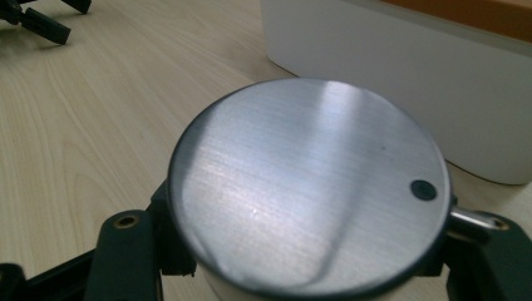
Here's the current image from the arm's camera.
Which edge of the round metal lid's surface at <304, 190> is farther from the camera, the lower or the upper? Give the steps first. Normal (right, down, forward): (0.01, -0.58, -0.81)
Result: upper
